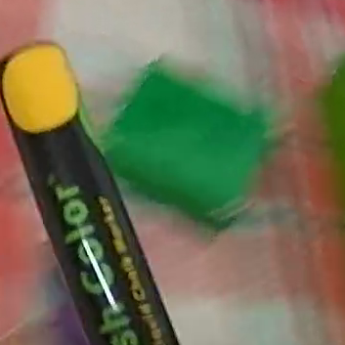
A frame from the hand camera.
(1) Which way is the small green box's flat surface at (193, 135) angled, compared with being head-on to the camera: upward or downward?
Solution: Upward
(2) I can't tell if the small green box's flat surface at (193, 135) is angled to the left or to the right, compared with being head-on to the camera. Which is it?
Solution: To the right
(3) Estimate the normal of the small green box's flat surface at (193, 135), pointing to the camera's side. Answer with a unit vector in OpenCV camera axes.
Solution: x=0.31, y=-0.61, z=-0.72
